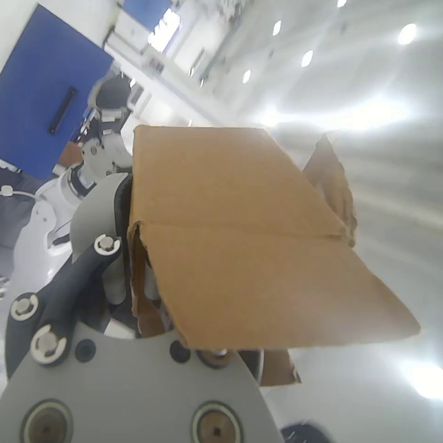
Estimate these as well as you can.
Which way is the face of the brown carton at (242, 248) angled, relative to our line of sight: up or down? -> up
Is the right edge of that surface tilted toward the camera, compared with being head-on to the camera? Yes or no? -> no
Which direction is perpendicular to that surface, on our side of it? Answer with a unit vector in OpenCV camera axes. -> [0.31, -0.62, -0.72]
